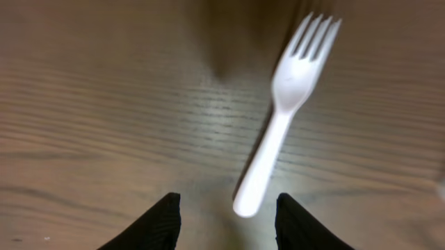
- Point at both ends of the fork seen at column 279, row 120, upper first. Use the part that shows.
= column 320, row 13 and column 242, row 217
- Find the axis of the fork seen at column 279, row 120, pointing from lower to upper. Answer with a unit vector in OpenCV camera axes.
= x=0.23, y=-0.87, z=-0.43
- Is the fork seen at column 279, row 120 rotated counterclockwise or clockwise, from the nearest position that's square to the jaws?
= CW
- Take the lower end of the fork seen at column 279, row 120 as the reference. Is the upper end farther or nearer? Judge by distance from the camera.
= Nearer
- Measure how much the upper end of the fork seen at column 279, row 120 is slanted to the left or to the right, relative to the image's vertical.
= 21° right
